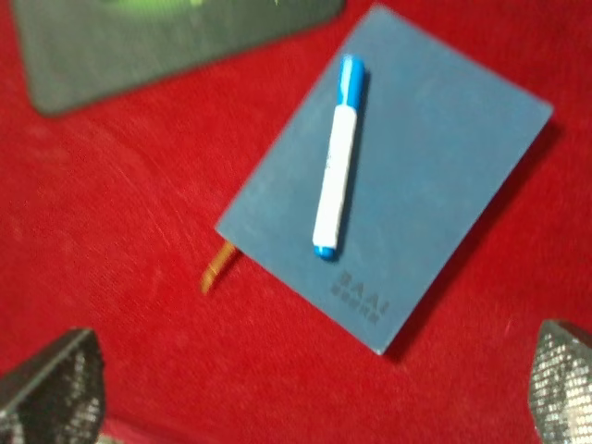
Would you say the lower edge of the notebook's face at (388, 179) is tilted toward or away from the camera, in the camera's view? Toward.
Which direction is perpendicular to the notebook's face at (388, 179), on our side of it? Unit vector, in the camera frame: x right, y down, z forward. (-0.16, -0.16, -0.98)
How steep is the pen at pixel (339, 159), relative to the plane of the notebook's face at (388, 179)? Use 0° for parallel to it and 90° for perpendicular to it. 0 degrees.
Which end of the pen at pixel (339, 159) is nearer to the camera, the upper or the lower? Lower.
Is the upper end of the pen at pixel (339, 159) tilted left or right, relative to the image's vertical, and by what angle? Right by 11 degrees.
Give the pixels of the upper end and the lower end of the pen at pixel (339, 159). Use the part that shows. (358, 56) and (320, 258)
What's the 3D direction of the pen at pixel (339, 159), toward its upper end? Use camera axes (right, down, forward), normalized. (0.19, -0.97, 0.13)
